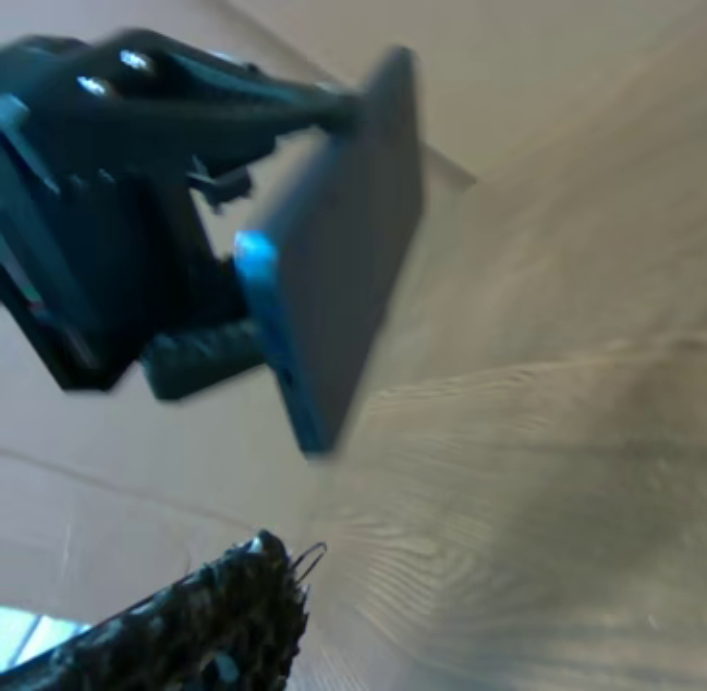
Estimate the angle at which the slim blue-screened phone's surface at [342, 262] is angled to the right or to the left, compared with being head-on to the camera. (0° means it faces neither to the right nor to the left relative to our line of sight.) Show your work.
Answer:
Normal (right, down, forward): x=0.95, y=0.05, z=-0.31
Result: to the right by 71°
